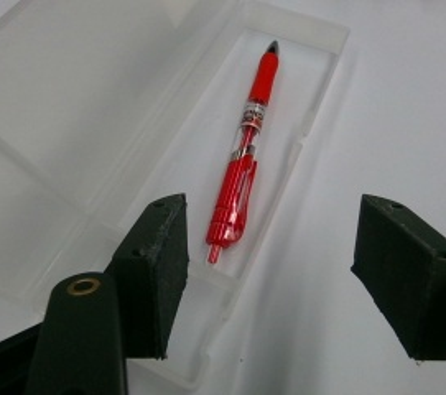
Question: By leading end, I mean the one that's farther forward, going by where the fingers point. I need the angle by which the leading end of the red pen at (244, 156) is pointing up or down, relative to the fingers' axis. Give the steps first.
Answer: Ends: upper (272, 41); lower (218, 264)
Axis, lower to upper (right, down, forward): (0.23, -0.88, 0.42)
Fingers: (0.05, -0.30, 0.95)
Result: Up by 46°

